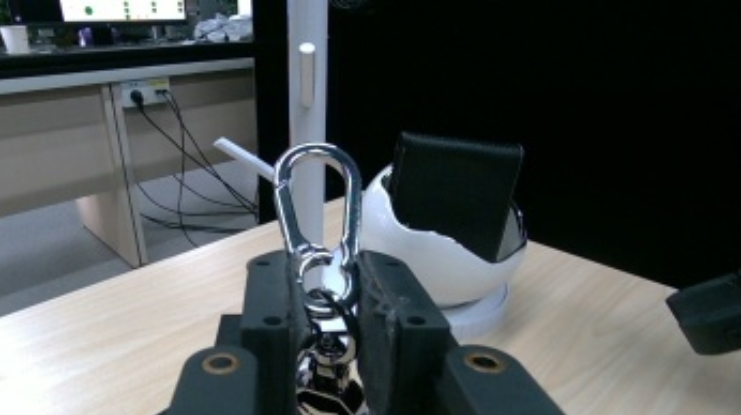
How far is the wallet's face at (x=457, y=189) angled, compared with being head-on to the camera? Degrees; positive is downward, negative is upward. 11
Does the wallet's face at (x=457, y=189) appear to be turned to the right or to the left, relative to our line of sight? to the right
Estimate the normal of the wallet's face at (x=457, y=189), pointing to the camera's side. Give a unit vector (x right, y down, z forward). x=0.15, y=0.21, z=-0.97
